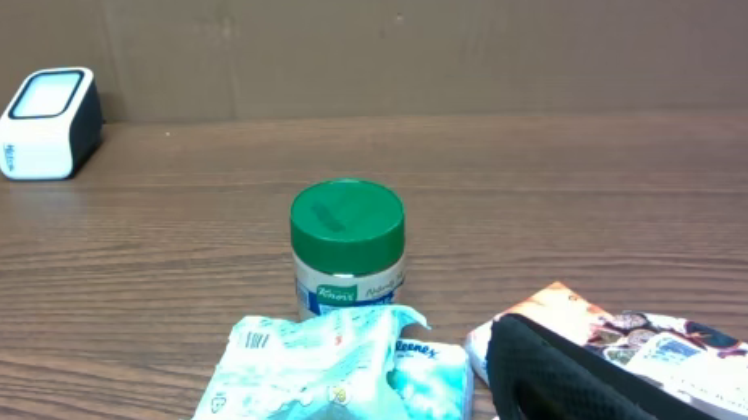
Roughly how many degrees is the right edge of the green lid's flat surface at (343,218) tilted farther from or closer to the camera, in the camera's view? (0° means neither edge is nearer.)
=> 4 degrees closer to the camera
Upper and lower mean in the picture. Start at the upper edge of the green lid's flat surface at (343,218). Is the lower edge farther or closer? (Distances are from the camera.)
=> closer
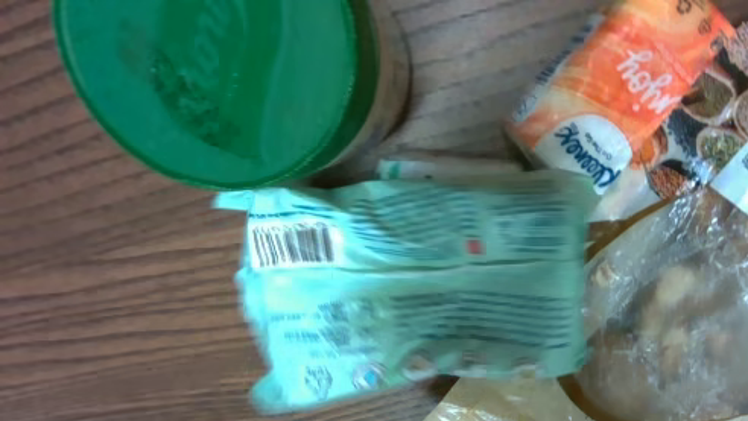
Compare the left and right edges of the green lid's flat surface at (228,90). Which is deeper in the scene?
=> the left edge
